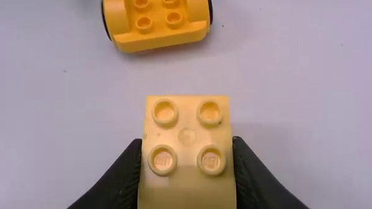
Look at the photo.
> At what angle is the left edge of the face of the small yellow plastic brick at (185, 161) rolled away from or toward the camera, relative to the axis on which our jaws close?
toward by 2 degrees
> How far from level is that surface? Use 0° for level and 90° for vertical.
9 degrees
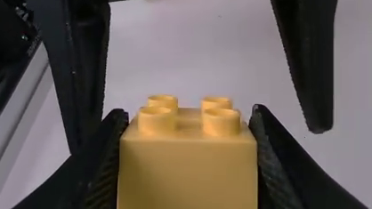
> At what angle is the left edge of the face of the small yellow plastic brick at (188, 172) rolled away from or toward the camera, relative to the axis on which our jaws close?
away by 1 degree
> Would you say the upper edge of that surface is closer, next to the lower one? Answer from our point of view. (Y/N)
Y
